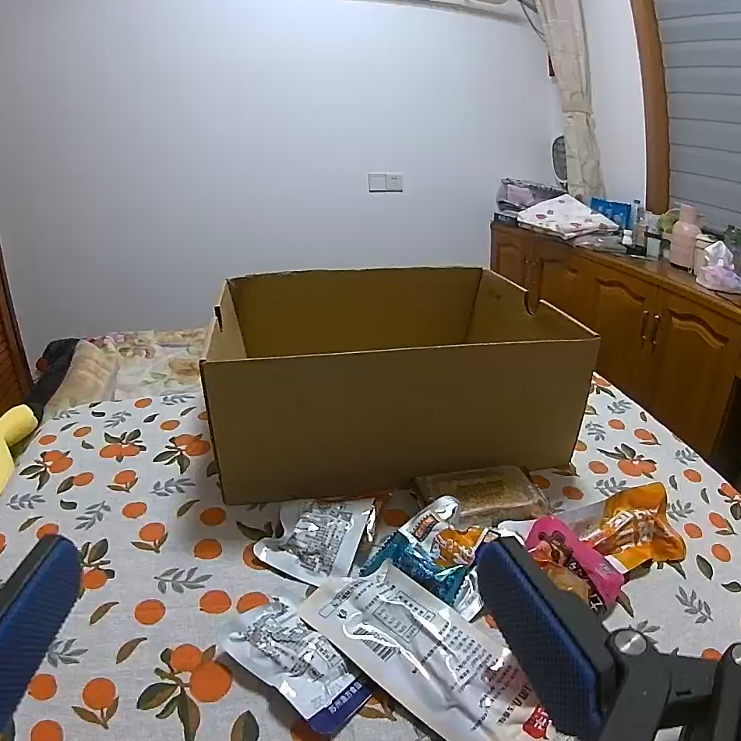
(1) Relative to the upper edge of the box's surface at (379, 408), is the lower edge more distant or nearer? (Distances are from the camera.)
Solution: More distant.
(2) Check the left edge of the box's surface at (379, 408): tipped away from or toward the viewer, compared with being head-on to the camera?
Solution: Toward.
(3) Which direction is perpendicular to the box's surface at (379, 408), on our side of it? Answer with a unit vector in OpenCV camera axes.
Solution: [0.21, 0.46, -0.86]
